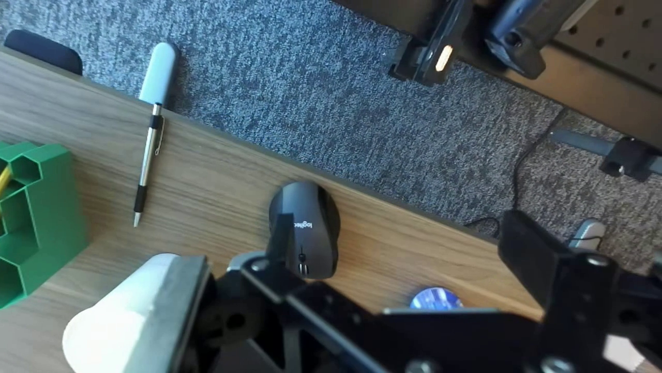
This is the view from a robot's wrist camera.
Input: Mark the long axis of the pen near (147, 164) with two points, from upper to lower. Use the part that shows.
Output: (161, 103) and (133, 226)
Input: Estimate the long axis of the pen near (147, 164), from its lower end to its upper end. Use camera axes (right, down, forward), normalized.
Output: x=0.34, y=-0.90, z=-0.28
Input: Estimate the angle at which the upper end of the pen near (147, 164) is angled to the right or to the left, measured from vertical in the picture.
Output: right by 13°
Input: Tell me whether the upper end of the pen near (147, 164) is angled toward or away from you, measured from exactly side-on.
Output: toward
